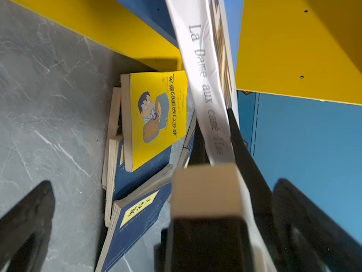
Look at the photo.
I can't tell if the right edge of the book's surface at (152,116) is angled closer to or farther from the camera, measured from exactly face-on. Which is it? farther from the camera
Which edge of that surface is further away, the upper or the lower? the lower edge
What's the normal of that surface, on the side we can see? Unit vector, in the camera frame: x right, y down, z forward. (0.90, 0.11, -0.41)
